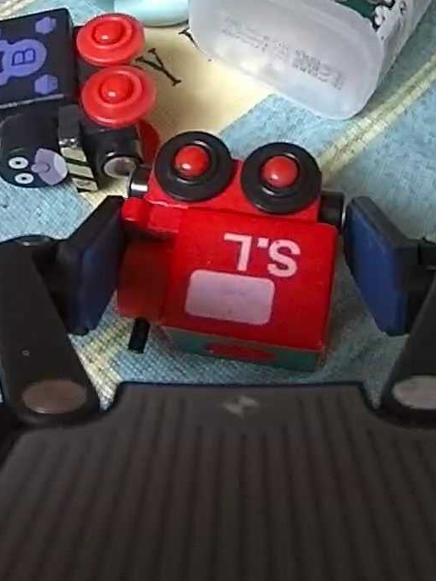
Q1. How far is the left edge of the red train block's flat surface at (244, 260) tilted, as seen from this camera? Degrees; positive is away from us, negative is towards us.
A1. 3

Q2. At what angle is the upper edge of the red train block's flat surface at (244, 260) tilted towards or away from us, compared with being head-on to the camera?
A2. away by 7 degrees

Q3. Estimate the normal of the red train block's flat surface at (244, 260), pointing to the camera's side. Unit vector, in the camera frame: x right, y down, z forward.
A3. (-0.09, -0.08, -0.99)

